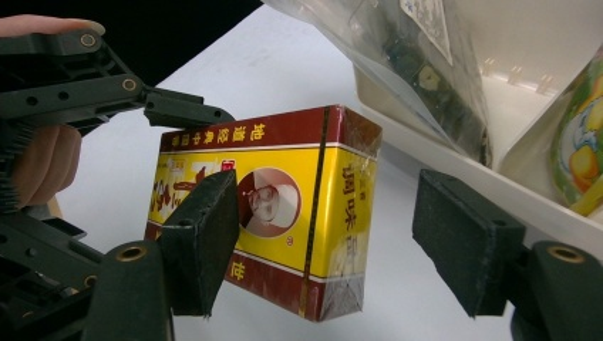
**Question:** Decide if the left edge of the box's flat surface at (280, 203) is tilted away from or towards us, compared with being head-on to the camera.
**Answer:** away

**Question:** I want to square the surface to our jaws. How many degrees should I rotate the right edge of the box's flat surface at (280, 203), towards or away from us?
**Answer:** turn it 42° away from us

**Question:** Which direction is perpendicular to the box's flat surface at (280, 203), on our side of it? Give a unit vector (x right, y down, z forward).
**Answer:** x=-0.66, y=-0.16, z=-0.73

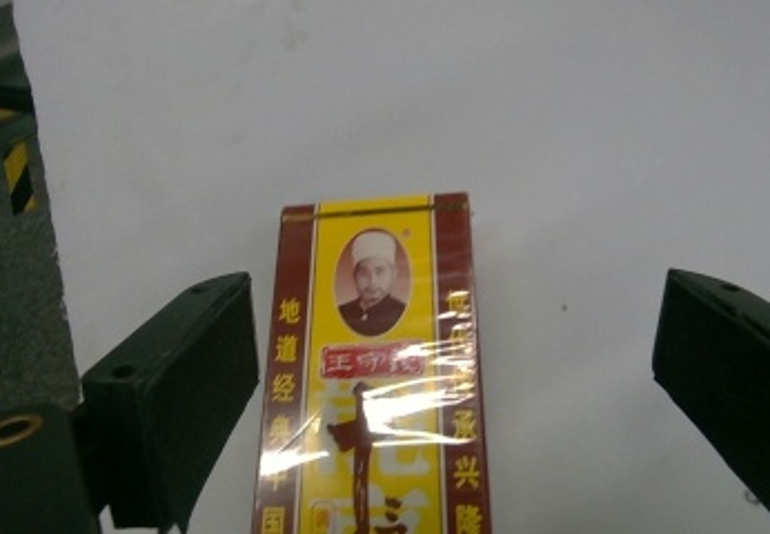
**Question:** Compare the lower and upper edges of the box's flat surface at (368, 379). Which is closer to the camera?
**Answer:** lower

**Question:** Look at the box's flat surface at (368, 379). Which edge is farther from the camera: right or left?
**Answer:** left

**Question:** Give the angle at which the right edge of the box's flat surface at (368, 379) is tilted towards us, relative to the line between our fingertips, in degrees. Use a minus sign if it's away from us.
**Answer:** 7

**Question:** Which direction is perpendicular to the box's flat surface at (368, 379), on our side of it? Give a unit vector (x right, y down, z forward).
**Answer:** x=-0.16, y=-0.39, z=-0.91

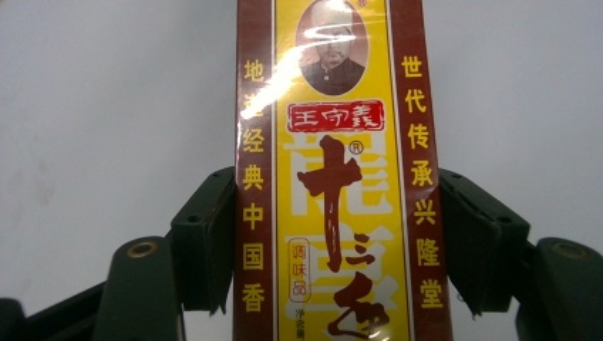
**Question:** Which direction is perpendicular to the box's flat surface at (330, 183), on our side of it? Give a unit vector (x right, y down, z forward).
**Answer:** x=-0.03, y=-0.16, z=-0.99

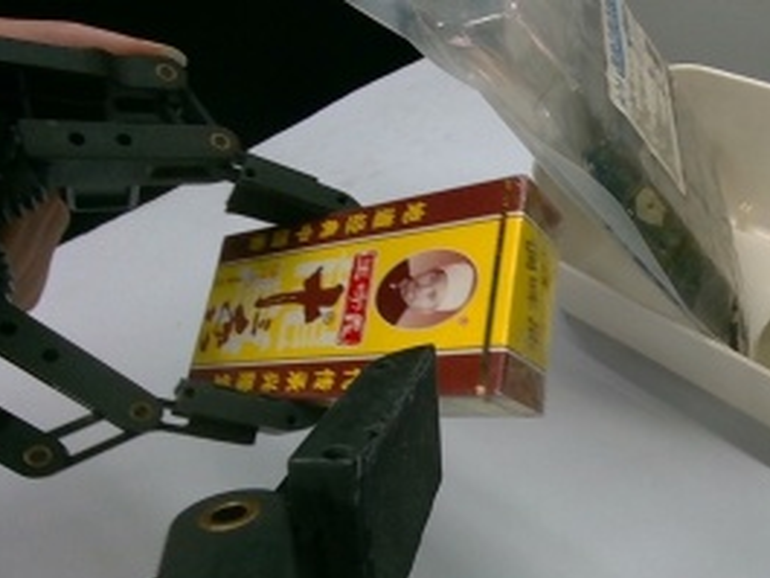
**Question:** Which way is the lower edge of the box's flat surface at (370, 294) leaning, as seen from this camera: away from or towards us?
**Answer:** towards

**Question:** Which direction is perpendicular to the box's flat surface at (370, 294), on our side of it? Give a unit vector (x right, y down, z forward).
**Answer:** x=-0.64, y=-0.37, z=-0.68

